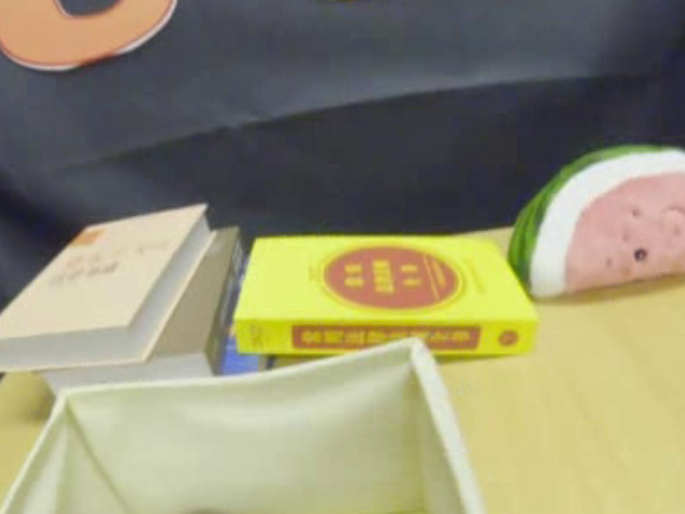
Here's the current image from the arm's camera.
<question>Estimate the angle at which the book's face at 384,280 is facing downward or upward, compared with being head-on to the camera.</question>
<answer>58° up</answer>
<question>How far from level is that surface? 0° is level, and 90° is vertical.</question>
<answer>9°</answer>
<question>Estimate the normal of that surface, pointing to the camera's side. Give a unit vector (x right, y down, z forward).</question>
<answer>(0.00, -0.87, -0.49)</answer>
